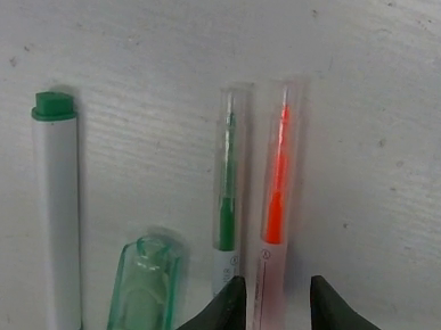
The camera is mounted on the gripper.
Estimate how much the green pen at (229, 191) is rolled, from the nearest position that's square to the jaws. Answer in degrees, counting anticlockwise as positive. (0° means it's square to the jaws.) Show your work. Ends: upper (234, 83); lower (224, 295)
Axis, lower to upper (right, down, forward): x=0.05, y=-0.97, z=-0.23
Fingers: x=0.10, y=-0.68, z=0.73
Result: -6
